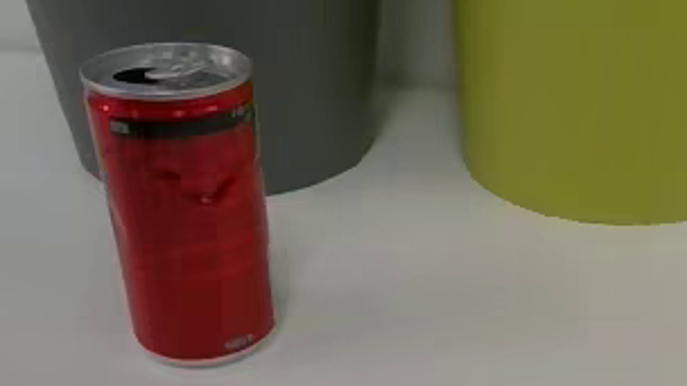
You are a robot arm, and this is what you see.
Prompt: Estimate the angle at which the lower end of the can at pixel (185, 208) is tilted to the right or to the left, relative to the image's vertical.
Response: right by 9 degrees

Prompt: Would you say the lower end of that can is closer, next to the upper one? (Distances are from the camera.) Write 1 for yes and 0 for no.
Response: 0

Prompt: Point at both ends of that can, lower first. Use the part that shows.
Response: (210, 363) and (159, 43)

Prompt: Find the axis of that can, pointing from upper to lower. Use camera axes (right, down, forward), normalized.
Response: [0.04, 0.90, 0.42]

